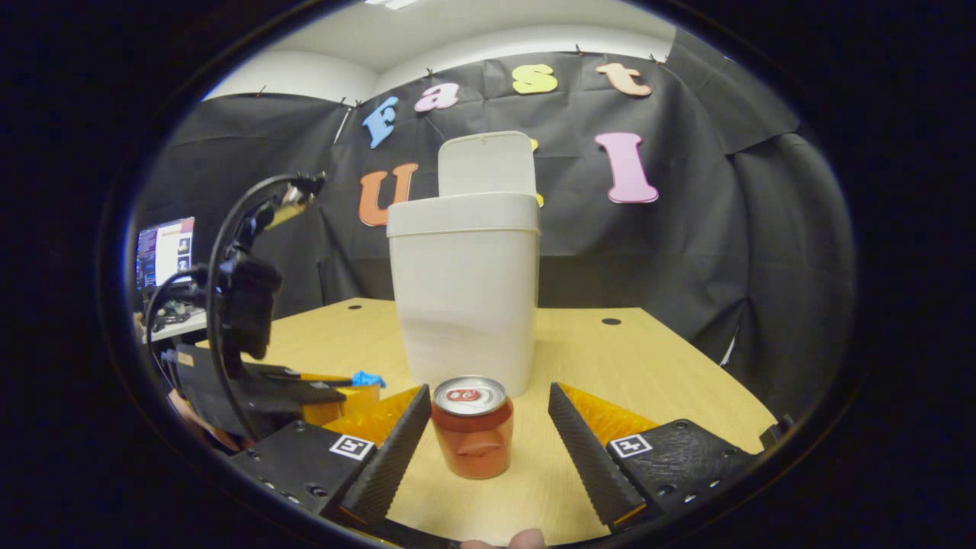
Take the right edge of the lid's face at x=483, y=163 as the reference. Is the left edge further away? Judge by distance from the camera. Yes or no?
yes
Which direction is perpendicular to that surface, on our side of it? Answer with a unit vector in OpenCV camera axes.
x=-0.24, y=0.16, z=-0.96
